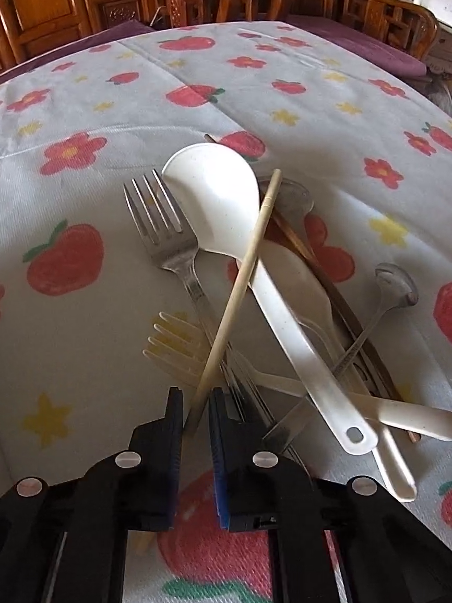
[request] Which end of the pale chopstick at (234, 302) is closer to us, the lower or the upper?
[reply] lower
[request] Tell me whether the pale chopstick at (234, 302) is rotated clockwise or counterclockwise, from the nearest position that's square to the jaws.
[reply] clockwise
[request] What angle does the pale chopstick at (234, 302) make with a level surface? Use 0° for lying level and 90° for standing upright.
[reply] 15°
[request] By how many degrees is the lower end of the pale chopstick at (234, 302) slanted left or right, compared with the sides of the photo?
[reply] left by 19°
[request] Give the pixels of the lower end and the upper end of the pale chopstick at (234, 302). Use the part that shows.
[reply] (186, 434) and (279, 169)
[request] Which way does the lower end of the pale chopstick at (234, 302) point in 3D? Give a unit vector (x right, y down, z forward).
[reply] (-0.33, 0.92, -0.21)
